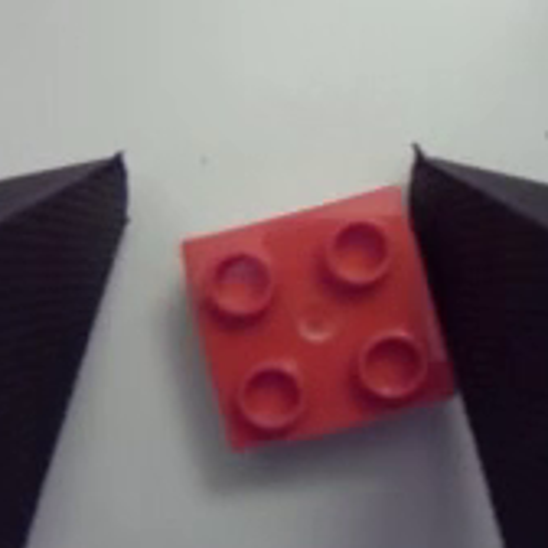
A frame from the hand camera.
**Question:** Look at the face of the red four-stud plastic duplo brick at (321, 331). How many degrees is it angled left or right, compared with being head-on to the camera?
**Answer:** 0 degrees.

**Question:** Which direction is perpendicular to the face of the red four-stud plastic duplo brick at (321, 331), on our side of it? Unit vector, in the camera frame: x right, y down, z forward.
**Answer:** (-0.05, -0.05, -1.00)

